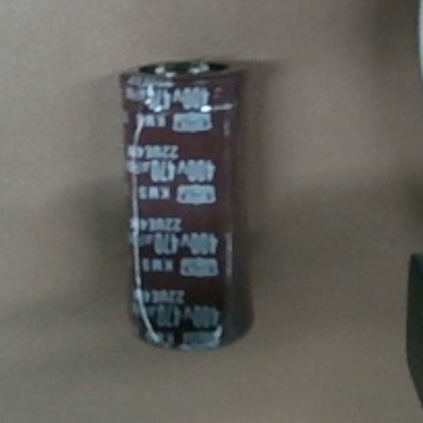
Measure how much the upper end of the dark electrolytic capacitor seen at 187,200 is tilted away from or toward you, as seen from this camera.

toward me by 18 deg

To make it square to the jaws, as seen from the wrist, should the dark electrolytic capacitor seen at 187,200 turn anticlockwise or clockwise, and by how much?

turn it clockwise by 2 deg

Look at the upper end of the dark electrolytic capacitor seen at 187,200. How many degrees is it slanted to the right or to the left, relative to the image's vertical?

to the left by 4 deg

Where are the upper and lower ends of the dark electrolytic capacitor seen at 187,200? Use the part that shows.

178,62 and 196,348

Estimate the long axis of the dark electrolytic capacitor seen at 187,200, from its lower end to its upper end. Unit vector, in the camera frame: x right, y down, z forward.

x=-0.06, y=-0.95, z=-0.32

